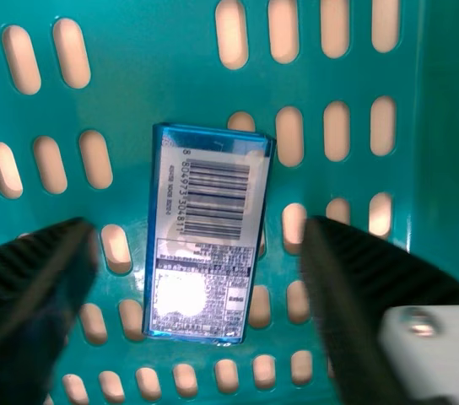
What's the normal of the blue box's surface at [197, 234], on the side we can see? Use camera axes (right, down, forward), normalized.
x=0.05, y=0.29, z=-0.96

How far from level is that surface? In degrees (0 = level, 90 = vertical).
2 deg.

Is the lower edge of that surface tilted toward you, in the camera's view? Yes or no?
No.

